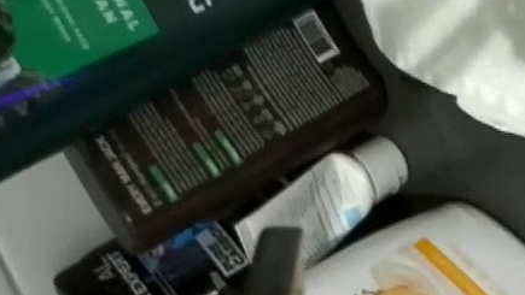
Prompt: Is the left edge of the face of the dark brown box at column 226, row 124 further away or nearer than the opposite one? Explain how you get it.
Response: Normal (right, down, forward): x=0.20, y=-0.33, z=-0.92
Result: nearer

